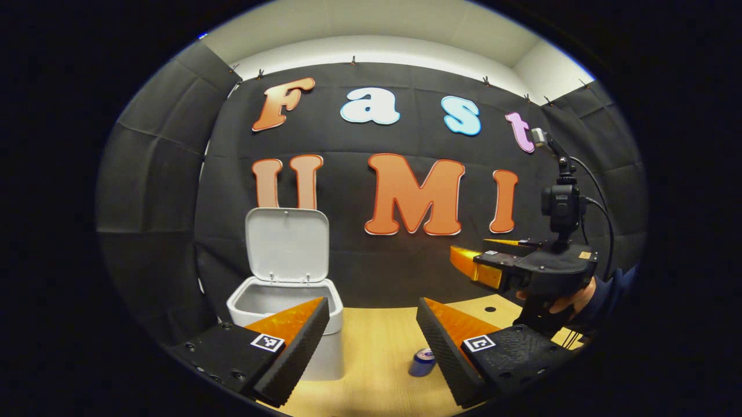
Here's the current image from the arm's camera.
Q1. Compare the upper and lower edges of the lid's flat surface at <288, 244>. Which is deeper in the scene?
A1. The lower edge.

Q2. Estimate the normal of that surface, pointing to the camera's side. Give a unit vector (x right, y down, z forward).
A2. x=0.34, y=0.11, z=-0.93

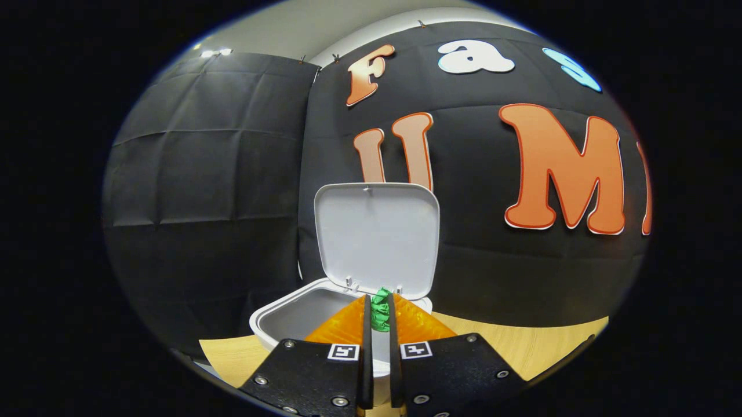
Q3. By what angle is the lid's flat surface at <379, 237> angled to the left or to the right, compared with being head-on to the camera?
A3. To the left by 19 degrees.

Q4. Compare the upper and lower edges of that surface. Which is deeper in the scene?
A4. The lower edge.

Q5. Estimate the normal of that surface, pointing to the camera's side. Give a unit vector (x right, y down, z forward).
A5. x=-0.36, y=0.15, z=-0.92

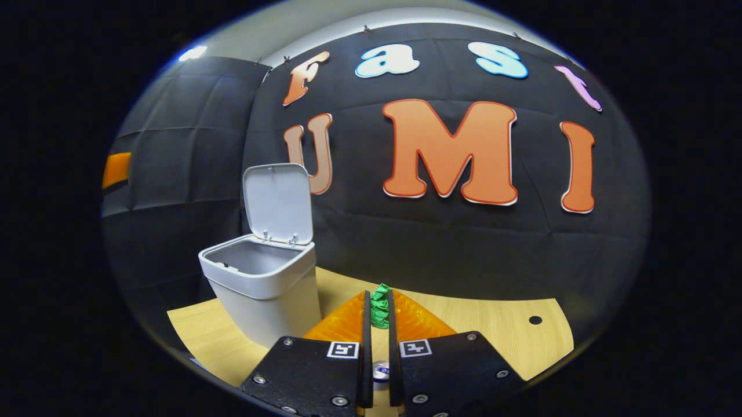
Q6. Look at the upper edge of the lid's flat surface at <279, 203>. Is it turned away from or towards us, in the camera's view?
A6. Towards us.

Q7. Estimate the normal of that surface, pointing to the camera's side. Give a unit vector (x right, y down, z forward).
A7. x=-0.09, y=0.21, z=-0.97

